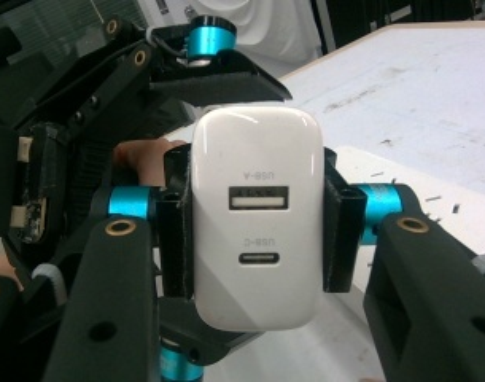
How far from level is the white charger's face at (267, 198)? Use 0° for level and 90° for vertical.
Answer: 65 deg
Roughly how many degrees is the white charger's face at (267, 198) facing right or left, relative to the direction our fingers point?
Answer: 3 deg left
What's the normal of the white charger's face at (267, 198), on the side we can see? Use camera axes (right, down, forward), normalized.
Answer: [0.03, 0.08, -1.00]
